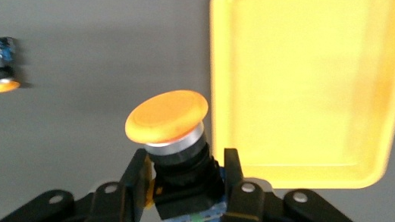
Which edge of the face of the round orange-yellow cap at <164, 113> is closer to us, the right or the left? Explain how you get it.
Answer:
Normal (right, down, forward): x=-0.25, y=-0.83, z=-0.50
Result: The right edge.
